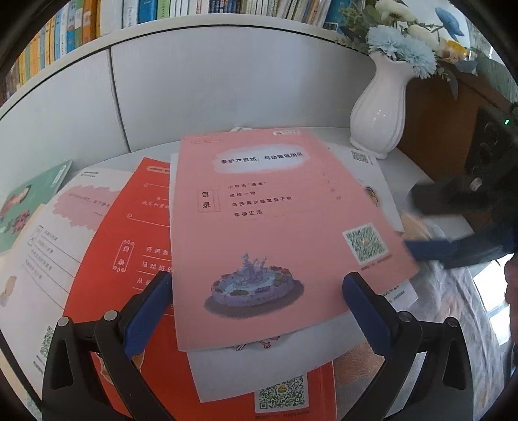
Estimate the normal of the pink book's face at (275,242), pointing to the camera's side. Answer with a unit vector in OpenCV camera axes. [0.08, -0.66, -0.75]
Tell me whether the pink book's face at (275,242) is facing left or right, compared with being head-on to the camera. right
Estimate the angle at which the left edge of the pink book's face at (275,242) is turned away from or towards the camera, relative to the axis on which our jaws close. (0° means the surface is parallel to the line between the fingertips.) 3° towards the camera
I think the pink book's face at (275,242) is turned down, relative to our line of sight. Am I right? no
